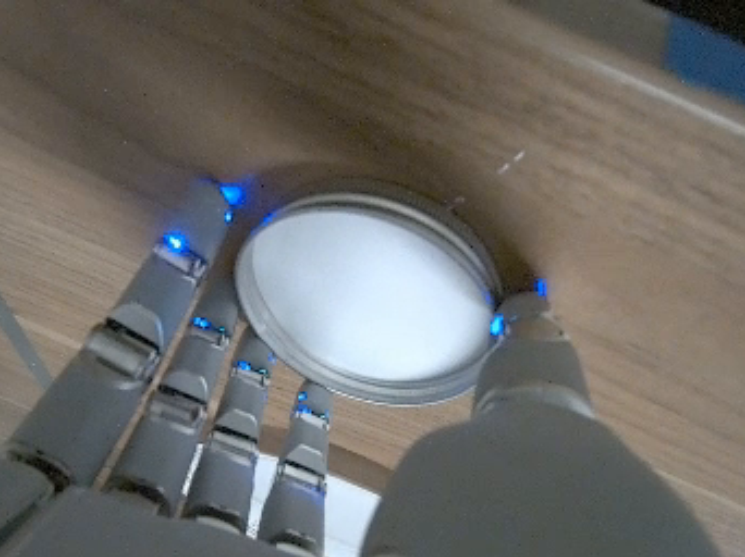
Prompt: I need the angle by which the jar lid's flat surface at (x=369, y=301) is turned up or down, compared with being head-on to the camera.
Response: 43° down

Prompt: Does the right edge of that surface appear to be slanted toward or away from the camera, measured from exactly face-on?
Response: Toward

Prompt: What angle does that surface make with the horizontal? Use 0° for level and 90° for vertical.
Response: 6°

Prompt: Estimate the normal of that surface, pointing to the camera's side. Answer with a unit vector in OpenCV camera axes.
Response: x=-0.23, y=0.63, z=-0.74

